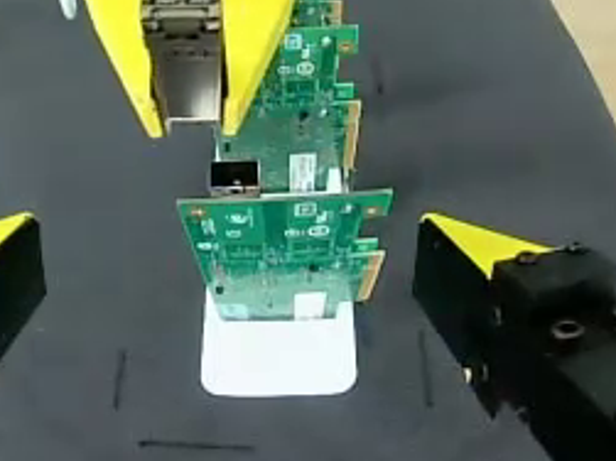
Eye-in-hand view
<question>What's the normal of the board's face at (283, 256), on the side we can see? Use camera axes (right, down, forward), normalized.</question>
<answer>(0.05, 0.89, -0.46)</answer>
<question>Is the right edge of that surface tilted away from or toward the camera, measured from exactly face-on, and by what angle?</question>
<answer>away by 3°</answer>
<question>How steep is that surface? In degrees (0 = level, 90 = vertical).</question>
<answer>90°</answer>
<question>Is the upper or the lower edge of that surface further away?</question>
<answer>lower</answer>
